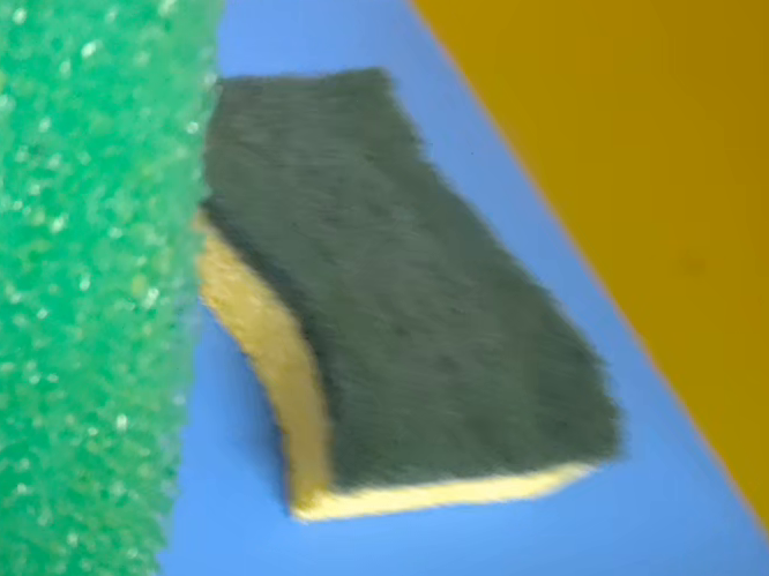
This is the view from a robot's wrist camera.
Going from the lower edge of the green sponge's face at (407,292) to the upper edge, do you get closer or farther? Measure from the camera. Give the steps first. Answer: Normal (right, down, forward): (0.56, -0.55, -0.62)
Result: Farther
